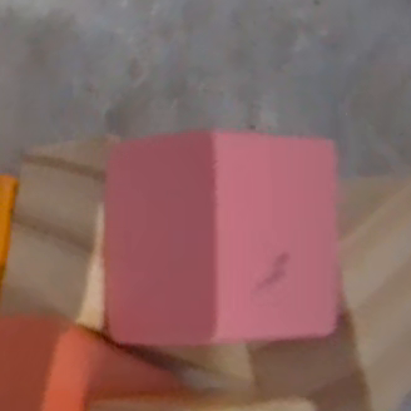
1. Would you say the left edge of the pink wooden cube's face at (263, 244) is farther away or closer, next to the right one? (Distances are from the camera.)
closer
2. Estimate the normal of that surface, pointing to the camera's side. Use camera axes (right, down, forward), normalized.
x=0.88, y=-0.09, z=-0.47
